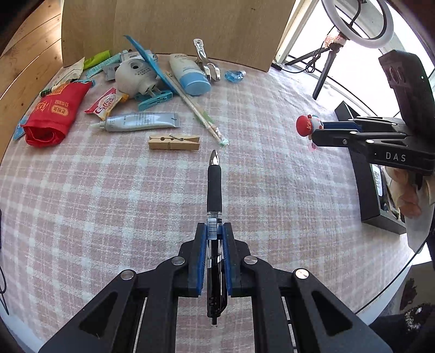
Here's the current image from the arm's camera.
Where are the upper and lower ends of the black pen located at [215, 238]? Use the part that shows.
[213, 150] and [217, 325]

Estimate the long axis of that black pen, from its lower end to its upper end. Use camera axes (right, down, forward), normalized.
(-0.03, -0.83, 0.56)

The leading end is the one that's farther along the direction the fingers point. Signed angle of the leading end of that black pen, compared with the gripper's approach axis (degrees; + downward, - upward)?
-43

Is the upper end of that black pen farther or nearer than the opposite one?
Farther.

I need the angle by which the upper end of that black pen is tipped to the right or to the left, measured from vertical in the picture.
Left by 1 degree.

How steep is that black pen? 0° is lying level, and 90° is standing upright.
9 degrees.

